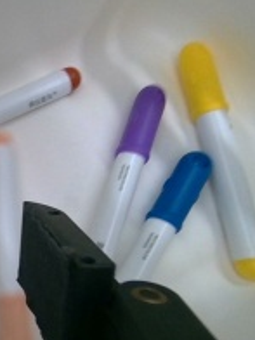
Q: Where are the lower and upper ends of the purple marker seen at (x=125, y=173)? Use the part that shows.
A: (x=97, y=254) and (x=155, y=85)
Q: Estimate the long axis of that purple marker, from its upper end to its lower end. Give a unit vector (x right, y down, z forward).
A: (-0.26, 0.89, -0.38)
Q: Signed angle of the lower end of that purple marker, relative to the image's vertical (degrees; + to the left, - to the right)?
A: 19
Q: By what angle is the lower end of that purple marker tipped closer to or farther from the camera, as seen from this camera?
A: 22° closer to the camera.
